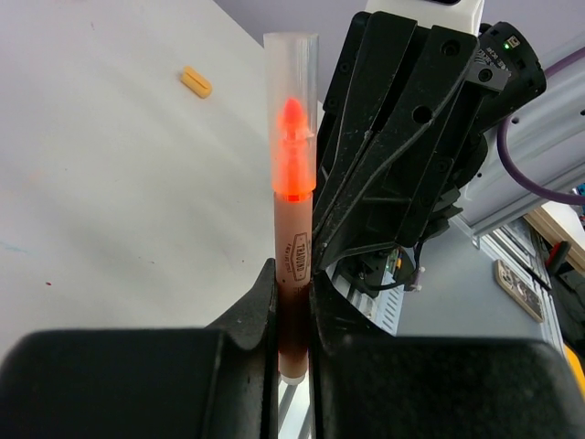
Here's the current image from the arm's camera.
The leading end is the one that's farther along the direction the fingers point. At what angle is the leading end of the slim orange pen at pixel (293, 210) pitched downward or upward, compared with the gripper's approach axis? 68 deg upward
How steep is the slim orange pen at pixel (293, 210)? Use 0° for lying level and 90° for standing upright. 49 deg
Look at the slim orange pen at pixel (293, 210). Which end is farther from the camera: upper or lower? The lower end
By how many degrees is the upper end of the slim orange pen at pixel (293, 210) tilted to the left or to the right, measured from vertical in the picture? 0 deg
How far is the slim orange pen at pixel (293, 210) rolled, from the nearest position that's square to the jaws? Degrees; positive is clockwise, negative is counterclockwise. 1
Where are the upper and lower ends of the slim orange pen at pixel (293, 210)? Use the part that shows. (293, 33) and (293, 383)
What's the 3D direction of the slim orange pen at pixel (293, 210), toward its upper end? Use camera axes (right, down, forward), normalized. x=0.00, y=-0.88, z=-0.47
